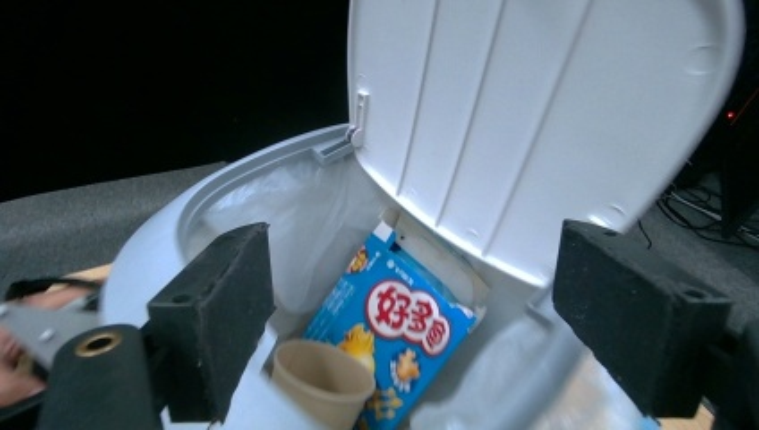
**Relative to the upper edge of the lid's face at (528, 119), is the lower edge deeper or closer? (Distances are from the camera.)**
deeper

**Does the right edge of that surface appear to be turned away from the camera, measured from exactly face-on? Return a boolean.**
false

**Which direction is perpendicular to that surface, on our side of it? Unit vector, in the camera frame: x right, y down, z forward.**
(-0.74, 0.34, -0.58)

